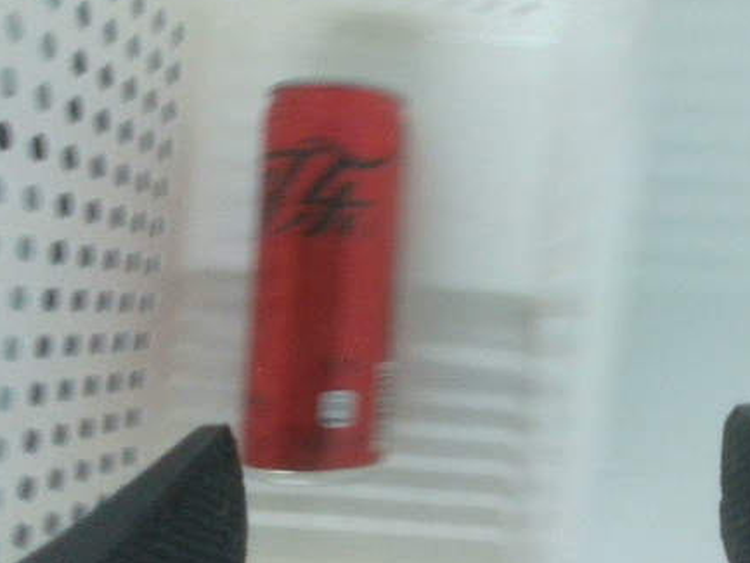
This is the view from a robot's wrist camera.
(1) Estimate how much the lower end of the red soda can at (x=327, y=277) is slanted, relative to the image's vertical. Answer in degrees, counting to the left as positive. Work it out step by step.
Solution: Ends: lower (x=307, y=472); upper (x=346, y=84)
Result: 6
